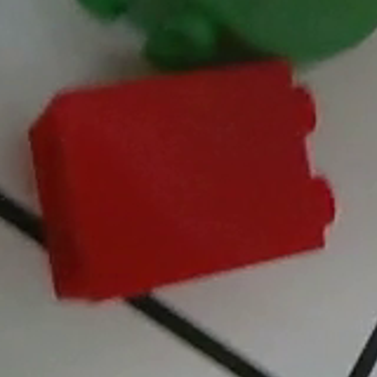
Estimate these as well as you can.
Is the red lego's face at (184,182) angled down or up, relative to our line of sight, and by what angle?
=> 6 deg up
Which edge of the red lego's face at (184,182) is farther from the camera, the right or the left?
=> Right
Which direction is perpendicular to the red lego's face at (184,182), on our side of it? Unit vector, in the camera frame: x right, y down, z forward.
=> [0.28, -0.09, -0.96]
